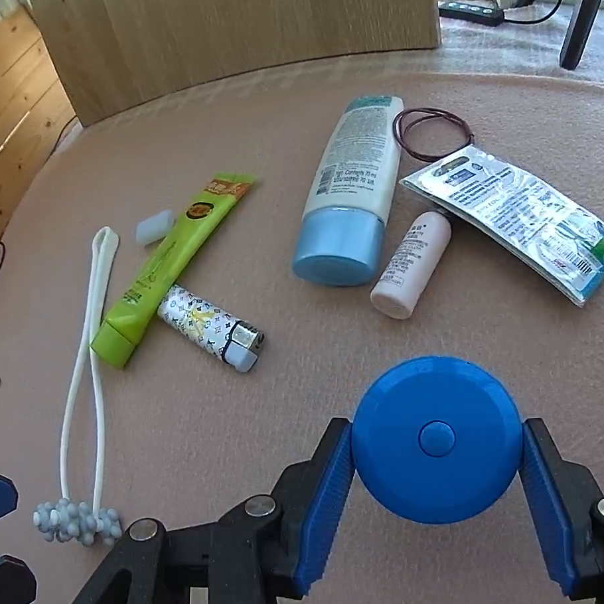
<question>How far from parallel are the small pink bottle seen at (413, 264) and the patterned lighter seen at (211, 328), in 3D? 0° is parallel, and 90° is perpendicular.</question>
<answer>85 degrees</answer>
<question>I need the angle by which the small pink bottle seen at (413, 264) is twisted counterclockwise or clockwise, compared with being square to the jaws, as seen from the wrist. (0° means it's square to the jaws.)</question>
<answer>28 degrees clockwise</answer>
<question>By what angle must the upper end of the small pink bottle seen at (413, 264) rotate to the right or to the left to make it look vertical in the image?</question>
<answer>Turn it 28 degrees to the left</answer>
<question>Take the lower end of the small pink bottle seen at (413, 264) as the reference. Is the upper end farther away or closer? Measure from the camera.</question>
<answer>Farther away</answer>
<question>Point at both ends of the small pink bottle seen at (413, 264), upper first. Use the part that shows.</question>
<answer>(441, 212) and (386, 316)</answer>
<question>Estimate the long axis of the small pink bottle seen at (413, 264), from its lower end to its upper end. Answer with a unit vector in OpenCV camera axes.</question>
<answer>x=0.49, y=-0.82, z=0.30</answer>
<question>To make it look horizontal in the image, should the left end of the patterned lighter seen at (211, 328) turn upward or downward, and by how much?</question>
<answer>Turn it 34 degrees downward</answer>
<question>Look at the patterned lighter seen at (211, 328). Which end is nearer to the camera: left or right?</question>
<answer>The right end</answer>
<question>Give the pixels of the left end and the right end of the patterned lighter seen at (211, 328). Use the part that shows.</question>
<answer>(164, 297) and (258, 359)</answer>
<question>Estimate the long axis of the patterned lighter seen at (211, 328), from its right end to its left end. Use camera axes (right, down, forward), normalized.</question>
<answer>x=-0.74, y=-0.35, z=0.57</answer>
